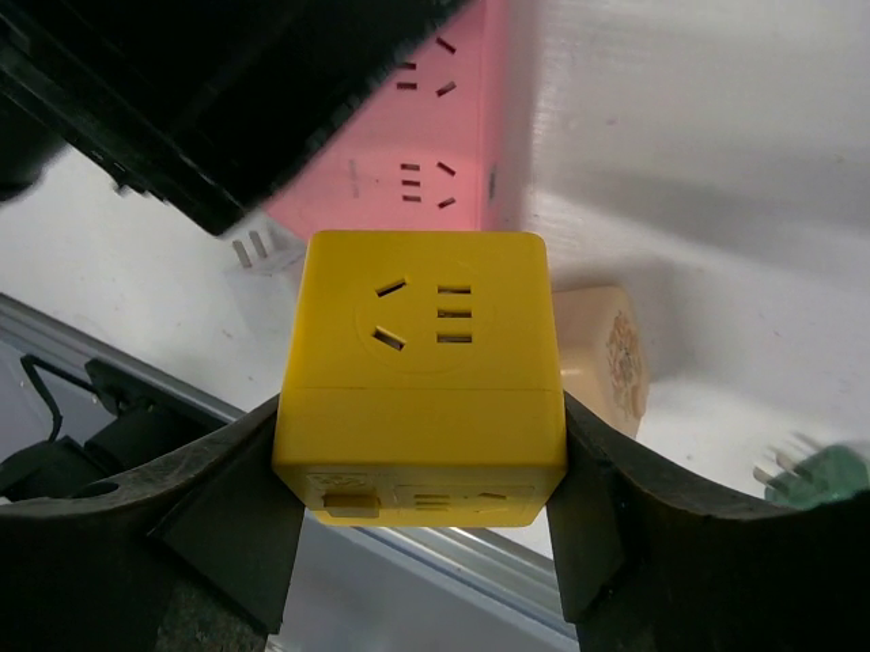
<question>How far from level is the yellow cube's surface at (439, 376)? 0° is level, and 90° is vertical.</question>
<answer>70°</answer>
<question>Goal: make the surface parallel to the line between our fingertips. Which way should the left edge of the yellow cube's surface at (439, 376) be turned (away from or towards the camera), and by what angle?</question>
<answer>turn it 1° away from the camera</answer>
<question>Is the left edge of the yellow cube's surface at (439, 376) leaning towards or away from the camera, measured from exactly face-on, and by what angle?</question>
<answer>0°</answer>
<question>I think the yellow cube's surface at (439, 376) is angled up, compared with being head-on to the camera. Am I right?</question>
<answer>yes</answer>
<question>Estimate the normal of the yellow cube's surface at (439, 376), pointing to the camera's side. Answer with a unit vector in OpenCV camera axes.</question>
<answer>[-0.01, -0.51, -0.86]</answer>
